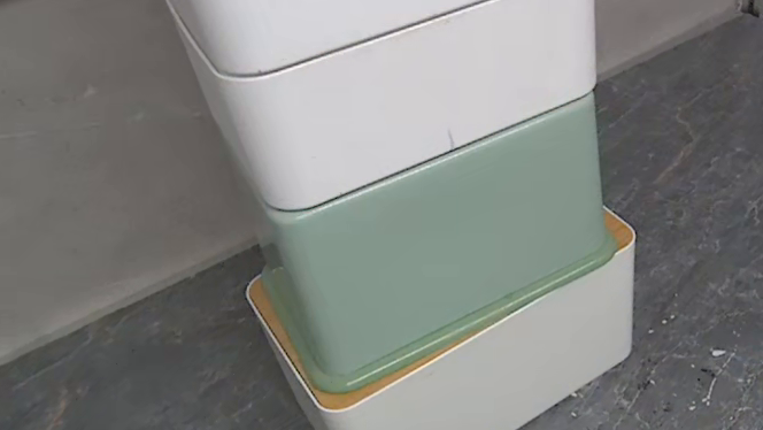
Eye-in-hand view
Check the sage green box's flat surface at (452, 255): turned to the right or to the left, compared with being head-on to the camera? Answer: Right
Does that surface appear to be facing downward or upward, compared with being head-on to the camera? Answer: Down
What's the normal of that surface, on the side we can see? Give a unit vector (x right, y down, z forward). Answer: (0.37, 0.45, -0.81)
